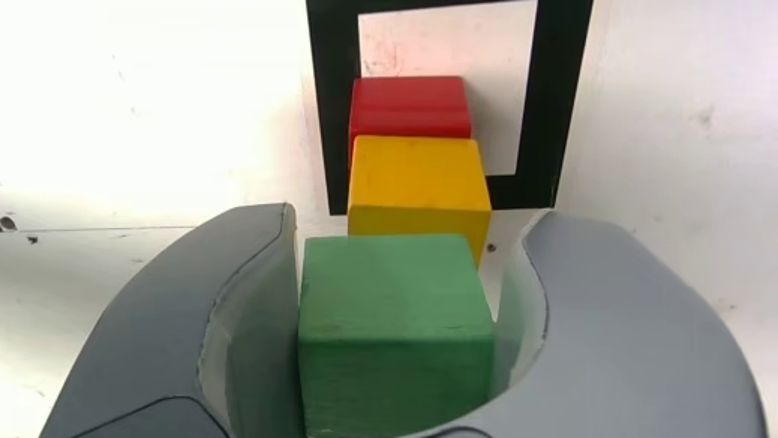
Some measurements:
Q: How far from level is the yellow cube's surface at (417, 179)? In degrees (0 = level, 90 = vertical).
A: 89°
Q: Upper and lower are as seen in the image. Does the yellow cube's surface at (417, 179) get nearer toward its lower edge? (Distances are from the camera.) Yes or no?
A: yes
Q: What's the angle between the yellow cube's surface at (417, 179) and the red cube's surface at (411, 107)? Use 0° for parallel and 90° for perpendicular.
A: 2°
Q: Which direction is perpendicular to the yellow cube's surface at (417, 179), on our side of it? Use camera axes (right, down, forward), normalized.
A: [0.06, -0.80, -0.60]
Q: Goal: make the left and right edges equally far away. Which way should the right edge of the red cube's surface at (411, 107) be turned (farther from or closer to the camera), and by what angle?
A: turn it closer to the camera by 4°
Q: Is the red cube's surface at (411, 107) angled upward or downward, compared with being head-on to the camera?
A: up
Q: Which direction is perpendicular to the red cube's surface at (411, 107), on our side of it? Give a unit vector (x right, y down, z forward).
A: [0.03, -0.80, -0.60]
